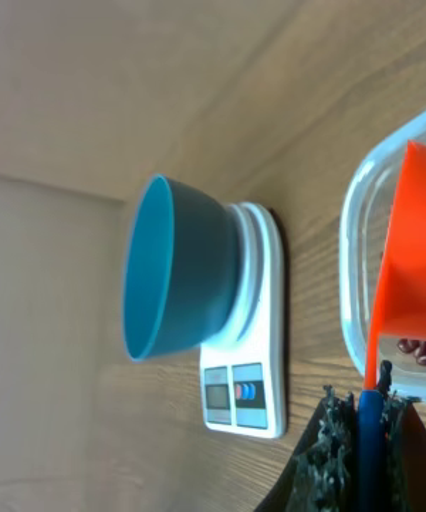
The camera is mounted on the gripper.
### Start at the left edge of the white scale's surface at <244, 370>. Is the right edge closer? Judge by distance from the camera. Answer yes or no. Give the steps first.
Normal (right, down, forward): [-0.93, -0.06, -0.36]
Result: Yes.

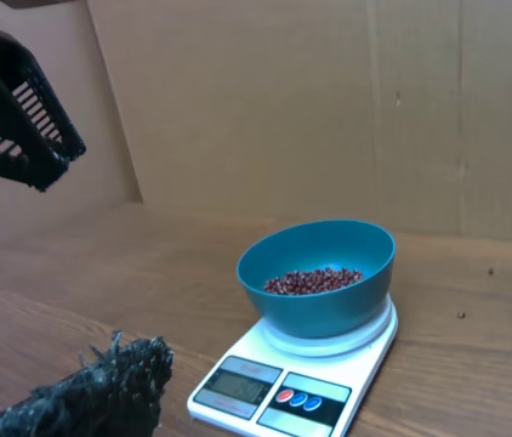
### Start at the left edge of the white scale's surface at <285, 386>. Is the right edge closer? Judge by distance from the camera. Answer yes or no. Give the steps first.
Normal (right, down, forward): [-0.26, -0.87, -0.41]
Result: Yes.

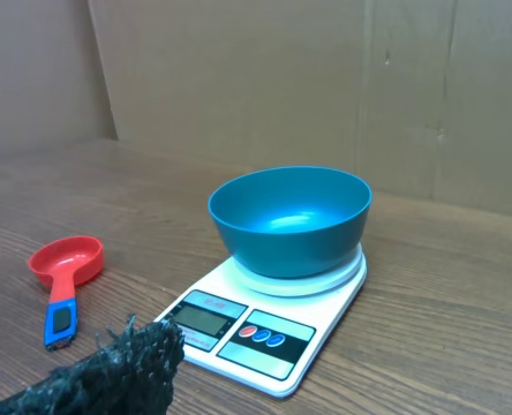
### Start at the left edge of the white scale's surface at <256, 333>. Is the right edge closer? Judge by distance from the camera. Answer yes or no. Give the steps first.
Normal (right, down, forward): [-0.16, -0.85, -0.50]
Result: Yes.

